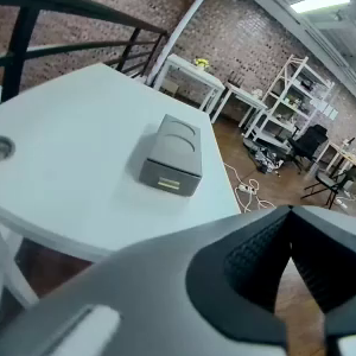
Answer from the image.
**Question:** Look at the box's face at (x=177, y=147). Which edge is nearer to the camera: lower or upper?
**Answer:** the lower edge

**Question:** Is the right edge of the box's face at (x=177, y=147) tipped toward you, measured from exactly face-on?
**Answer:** nope

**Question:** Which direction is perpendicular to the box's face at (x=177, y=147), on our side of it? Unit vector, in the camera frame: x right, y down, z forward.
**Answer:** [0.34, -0.72, -0.60]

